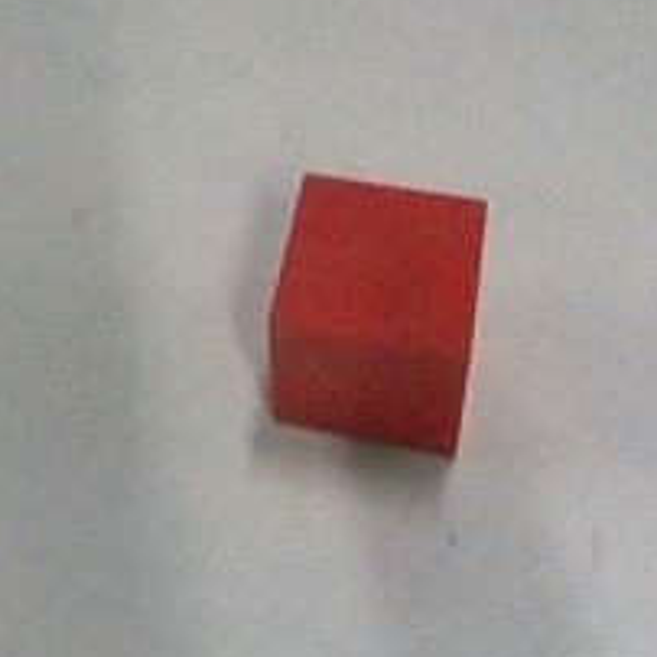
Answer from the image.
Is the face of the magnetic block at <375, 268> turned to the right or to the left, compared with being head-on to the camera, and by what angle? Right by 2 deg
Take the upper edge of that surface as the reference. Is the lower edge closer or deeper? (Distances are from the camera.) Closer
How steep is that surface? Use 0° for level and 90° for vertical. 4 deg
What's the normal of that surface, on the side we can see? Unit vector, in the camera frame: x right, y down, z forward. (0.00, -0.52, -0.86)
